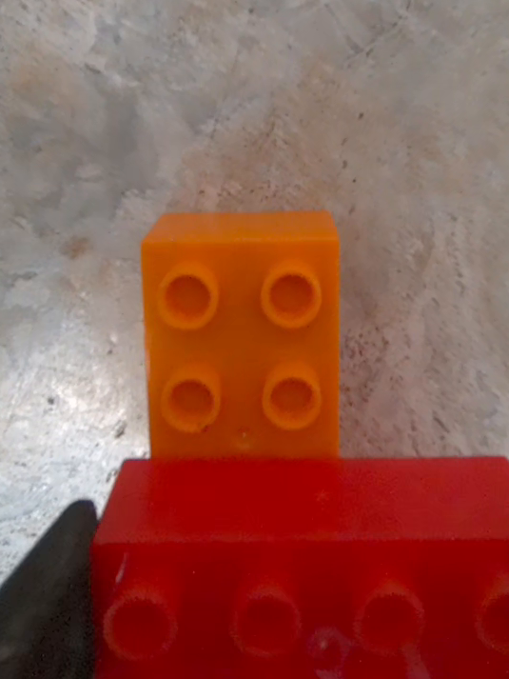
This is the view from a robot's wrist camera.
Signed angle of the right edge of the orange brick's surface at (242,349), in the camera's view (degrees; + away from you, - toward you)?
-5
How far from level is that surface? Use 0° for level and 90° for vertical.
5°
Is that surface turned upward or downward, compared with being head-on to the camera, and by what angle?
down by 19°
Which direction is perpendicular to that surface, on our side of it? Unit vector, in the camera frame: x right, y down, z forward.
[-0.07, 0.31, -0.95]
